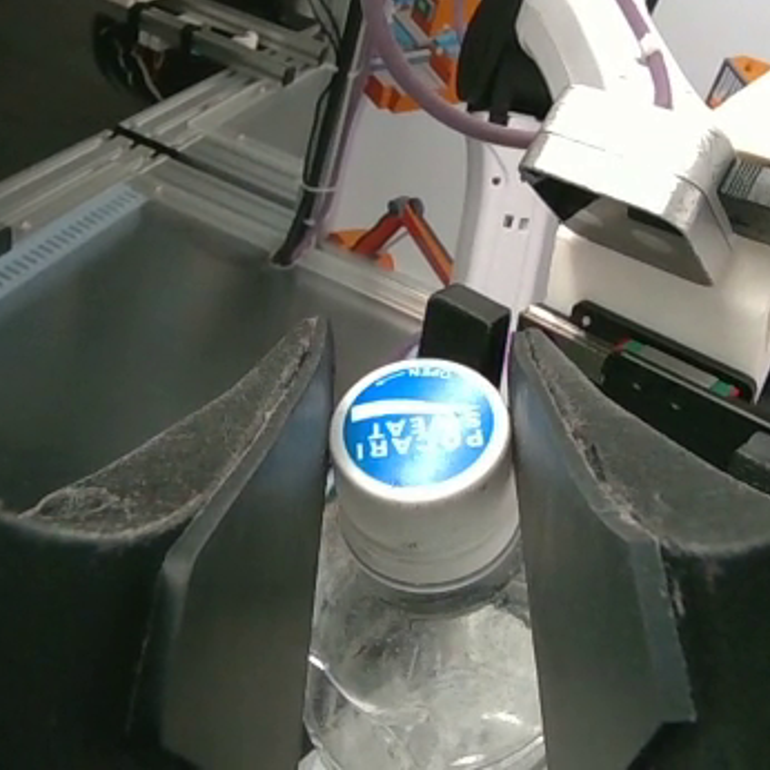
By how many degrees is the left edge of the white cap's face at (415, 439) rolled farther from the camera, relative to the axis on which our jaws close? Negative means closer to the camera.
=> 5
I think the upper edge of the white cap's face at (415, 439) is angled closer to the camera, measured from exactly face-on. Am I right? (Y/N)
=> N
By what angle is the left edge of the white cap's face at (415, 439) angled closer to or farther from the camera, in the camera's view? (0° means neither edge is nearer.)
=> 6 degrees farther
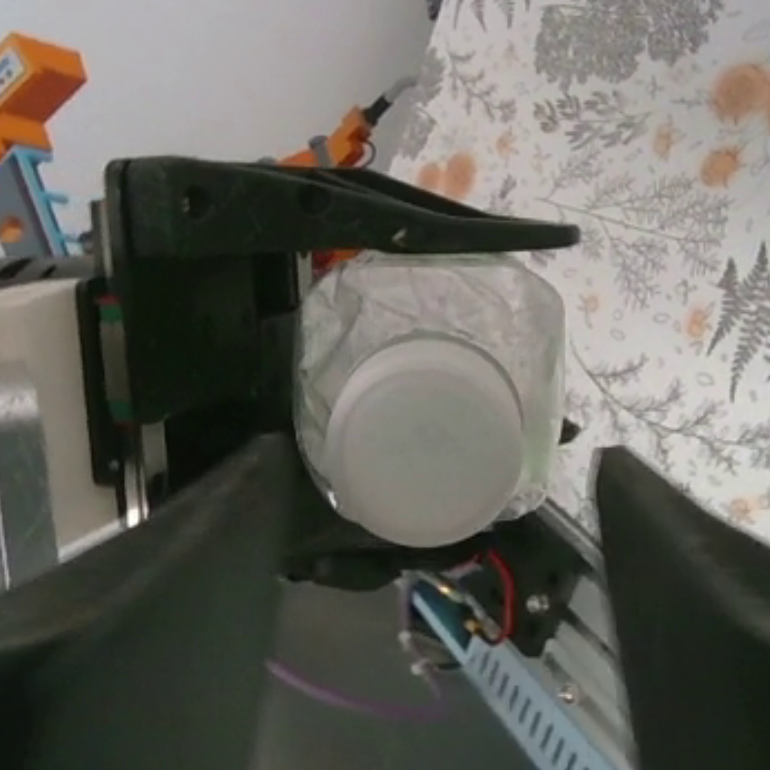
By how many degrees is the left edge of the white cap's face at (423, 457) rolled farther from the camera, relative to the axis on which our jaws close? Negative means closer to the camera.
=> 4
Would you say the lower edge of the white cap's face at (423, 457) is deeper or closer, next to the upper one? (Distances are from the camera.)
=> deeper
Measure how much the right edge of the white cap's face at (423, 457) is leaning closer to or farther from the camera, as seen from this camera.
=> 7 degrees closer
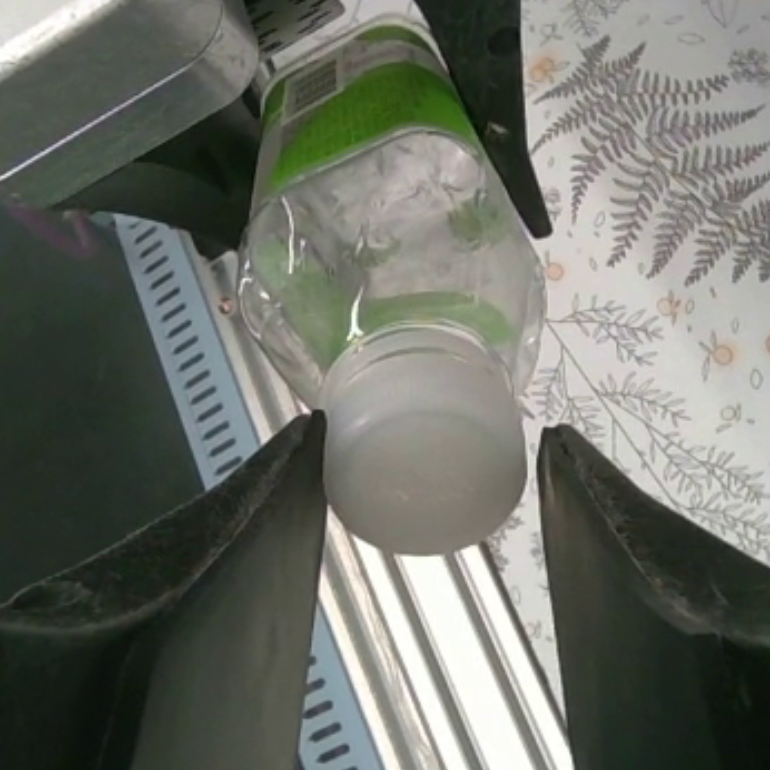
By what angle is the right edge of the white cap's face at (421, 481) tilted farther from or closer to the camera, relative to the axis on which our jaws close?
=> 5 degrees farther
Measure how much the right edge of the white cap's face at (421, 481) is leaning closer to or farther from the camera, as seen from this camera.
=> 4 degrees farther
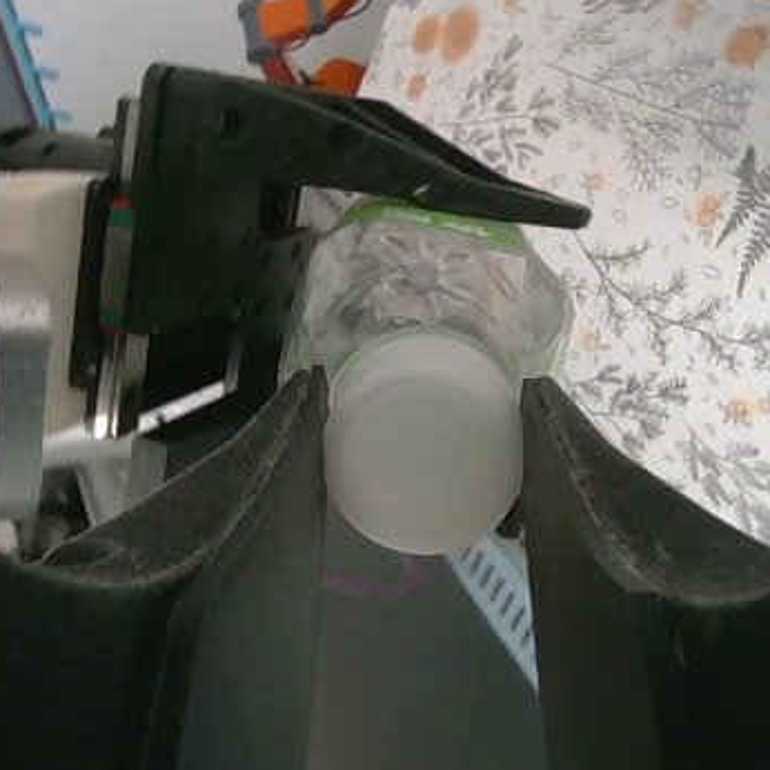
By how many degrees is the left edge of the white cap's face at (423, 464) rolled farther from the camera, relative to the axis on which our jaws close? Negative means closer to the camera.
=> -4
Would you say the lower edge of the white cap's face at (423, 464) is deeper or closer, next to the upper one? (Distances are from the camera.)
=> deeper
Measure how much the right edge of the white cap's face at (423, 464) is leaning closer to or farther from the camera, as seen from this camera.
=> 3 degrees farther
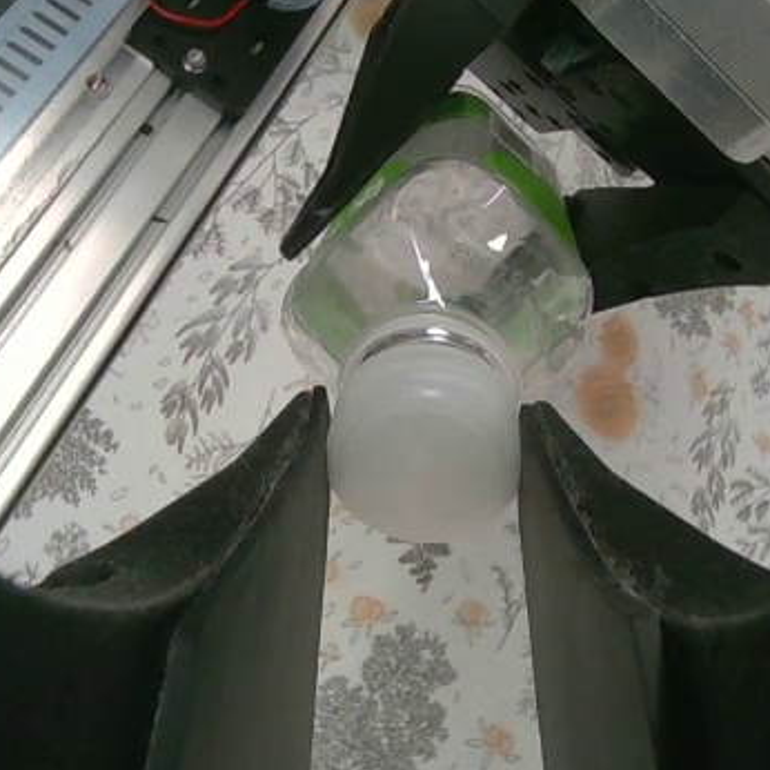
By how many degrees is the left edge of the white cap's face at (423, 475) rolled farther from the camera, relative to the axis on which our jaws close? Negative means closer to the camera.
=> 1
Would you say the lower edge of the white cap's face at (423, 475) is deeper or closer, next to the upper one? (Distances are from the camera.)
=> deeper
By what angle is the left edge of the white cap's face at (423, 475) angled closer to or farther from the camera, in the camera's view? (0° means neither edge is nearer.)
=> 2 degrees farther
